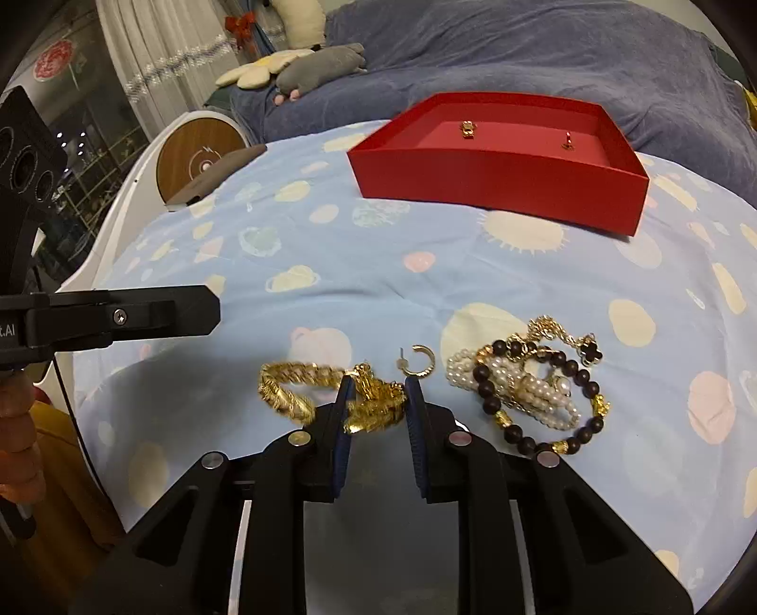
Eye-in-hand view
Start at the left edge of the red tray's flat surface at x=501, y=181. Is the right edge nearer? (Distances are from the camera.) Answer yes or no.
yes
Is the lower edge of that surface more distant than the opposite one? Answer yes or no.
yes
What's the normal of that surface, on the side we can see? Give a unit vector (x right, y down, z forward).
[-0.47, 0.76, -0.46]
